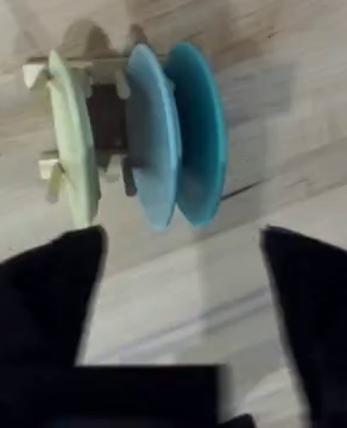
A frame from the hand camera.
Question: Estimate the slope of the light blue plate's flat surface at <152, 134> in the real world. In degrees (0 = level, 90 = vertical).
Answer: 80°

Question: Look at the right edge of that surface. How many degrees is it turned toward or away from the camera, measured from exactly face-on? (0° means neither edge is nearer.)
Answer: 74° toward the camera

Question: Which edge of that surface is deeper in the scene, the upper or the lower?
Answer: The lower edge

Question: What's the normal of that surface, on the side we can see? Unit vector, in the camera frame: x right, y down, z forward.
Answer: x=-0.94, y=0.16, z=-0.29

